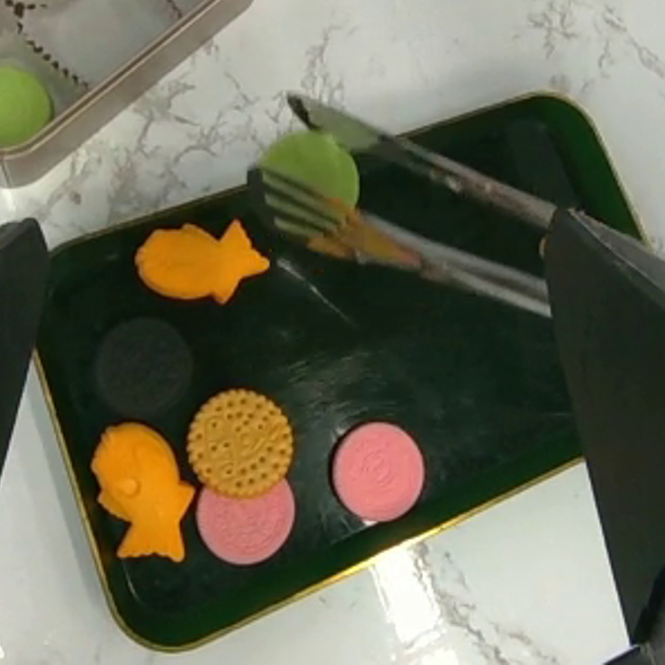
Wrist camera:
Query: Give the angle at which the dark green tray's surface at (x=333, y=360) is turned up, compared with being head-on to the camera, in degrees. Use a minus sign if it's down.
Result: 3
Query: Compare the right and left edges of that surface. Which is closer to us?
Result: the left edge
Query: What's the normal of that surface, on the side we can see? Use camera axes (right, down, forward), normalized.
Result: [0.26, -0.08, -0.96]
